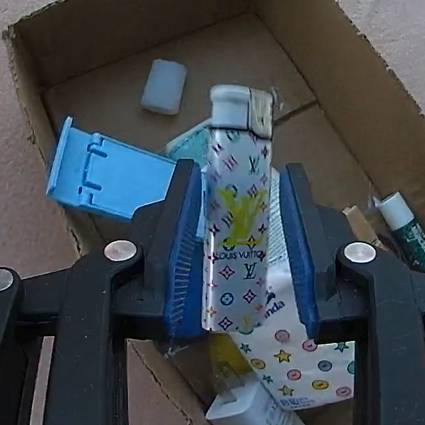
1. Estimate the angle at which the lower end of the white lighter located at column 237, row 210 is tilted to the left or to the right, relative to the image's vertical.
to the left by 2 degrees
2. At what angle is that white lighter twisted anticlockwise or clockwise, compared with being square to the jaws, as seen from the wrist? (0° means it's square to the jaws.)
clockwise by 2 degrees
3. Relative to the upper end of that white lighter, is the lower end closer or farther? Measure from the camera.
farther
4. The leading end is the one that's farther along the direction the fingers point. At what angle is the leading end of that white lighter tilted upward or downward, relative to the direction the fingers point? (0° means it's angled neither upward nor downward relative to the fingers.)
upward by 64 degrees
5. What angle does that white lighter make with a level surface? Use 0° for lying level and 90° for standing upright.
21 degrees
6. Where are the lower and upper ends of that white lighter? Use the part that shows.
column 233, row 334 and column 241, row 85
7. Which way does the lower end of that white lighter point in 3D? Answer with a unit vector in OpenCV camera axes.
(-0.03, 0.98, 0.17)
